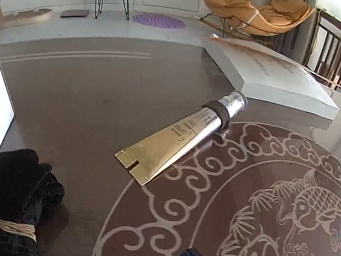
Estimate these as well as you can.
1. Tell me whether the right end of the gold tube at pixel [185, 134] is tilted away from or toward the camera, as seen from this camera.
away
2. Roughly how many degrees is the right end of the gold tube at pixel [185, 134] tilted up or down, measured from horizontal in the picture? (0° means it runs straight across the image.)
33 degrees up
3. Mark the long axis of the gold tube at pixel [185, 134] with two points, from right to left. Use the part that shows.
[244, 95] and [125, 173]
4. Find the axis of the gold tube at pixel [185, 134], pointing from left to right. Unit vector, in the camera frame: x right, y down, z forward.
[0.75, -0.46, 0.48]
